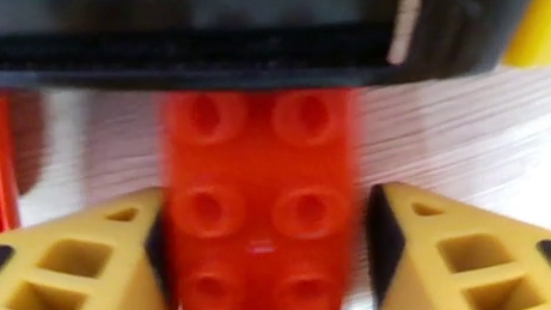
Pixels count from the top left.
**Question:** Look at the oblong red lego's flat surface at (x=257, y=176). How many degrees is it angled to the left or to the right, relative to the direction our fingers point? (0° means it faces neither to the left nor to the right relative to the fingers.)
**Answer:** left by 1°

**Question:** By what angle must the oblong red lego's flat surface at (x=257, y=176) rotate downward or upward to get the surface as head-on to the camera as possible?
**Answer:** turn it up by 17°

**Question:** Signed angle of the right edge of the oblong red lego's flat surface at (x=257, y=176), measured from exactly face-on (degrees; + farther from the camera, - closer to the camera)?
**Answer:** -2

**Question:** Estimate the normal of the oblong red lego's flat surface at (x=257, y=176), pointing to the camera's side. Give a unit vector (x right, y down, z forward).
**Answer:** [0.00, 0.25, -0.97]

